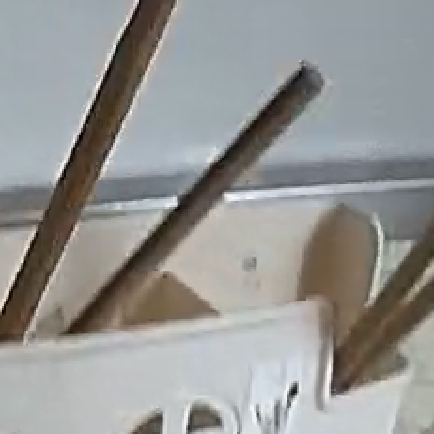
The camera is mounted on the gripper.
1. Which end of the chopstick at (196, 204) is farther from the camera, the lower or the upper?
Lower
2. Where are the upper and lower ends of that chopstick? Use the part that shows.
(317, 69) and (74, 340)
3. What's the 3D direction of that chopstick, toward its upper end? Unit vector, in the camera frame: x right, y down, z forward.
(0.64, -0.70, -0.32)
